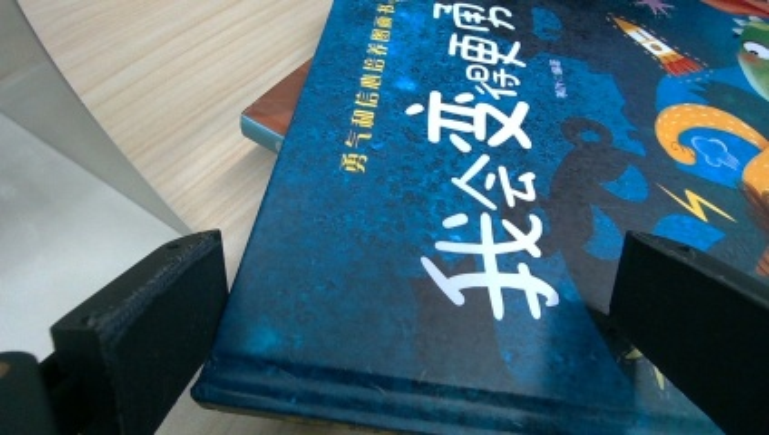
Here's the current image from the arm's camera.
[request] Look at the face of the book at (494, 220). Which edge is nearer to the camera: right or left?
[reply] Left.
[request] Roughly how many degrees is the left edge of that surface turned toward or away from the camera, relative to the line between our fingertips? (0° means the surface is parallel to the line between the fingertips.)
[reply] Toward by 5°.
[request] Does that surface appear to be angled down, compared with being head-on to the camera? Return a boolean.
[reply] False
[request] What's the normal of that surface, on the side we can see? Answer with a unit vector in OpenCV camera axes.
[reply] (0.09, -0.54, -0.84)
